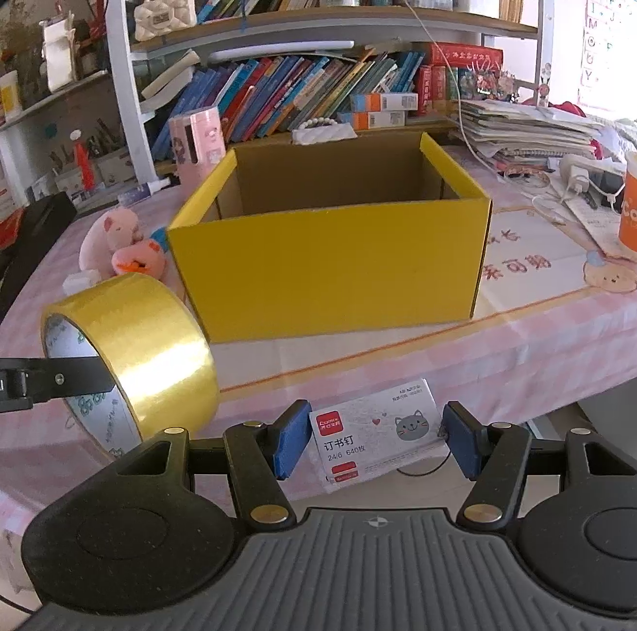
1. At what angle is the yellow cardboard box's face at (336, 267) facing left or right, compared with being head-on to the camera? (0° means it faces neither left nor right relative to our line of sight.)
Right by 2 degrees.
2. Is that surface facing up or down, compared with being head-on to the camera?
Down.
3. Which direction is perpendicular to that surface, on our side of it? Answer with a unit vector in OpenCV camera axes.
[0.00, 0.67, -0.74]
